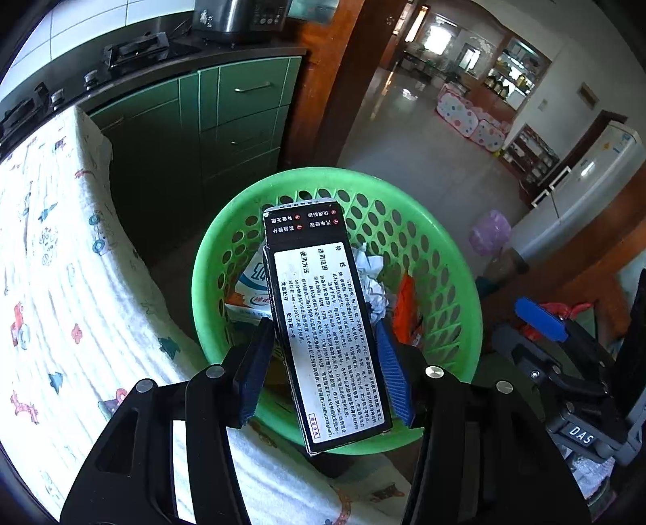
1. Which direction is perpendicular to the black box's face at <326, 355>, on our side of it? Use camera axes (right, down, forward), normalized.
(0.14, -0.36, -0.92)
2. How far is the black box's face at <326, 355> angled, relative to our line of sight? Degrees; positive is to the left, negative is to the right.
-9
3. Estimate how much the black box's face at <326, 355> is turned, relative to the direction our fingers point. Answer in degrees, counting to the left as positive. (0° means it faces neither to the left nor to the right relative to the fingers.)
-10
